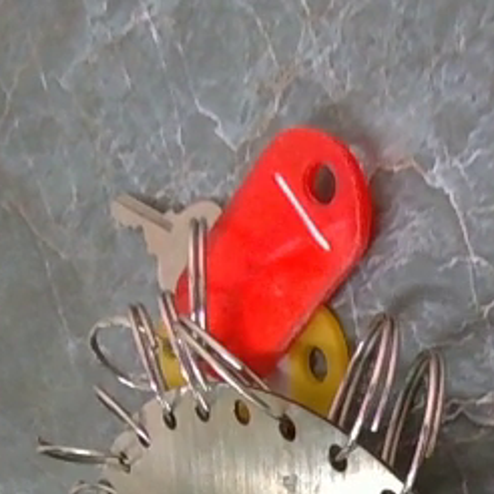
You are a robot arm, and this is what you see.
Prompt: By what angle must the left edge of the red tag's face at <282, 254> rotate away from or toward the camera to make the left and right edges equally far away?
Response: turn it 49 deg toward the camera

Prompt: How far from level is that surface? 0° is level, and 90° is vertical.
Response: 5 deg

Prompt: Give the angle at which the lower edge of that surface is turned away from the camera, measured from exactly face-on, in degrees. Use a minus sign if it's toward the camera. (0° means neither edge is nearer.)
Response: 7

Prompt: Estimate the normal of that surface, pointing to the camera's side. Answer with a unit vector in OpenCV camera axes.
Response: [-0.78, 0.08, -0.62]

